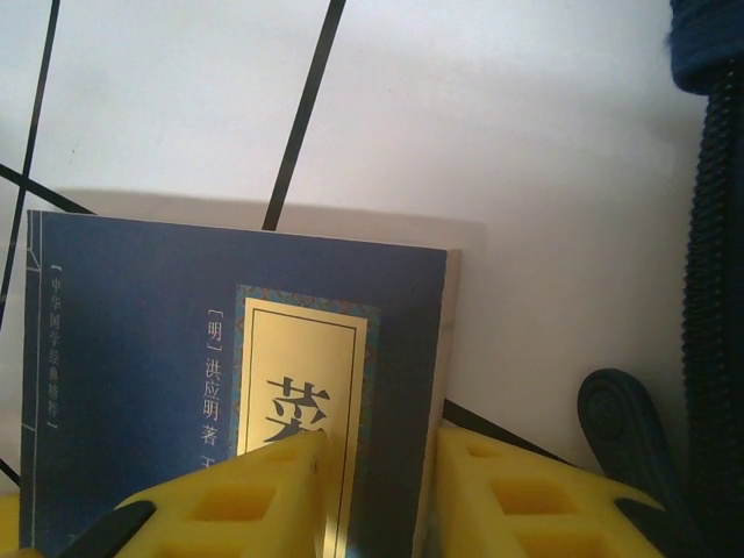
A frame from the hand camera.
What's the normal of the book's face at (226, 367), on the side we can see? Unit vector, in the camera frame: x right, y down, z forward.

[-0.42, 0.05, -0.90]

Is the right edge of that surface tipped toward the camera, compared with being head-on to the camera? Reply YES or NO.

YES

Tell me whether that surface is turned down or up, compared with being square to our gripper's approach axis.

up

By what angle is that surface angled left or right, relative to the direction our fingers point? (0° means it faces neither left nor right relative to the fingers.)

26 degrees left

